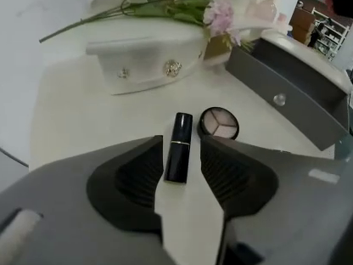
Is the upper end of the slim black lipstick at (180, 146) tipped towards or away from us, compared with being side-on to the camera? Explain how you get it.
Ends: upper (184, 113); lower (174, 182)
Axis, lower to upper (right, down, forward): (0.15, -0.96, 0.24)
Result: away
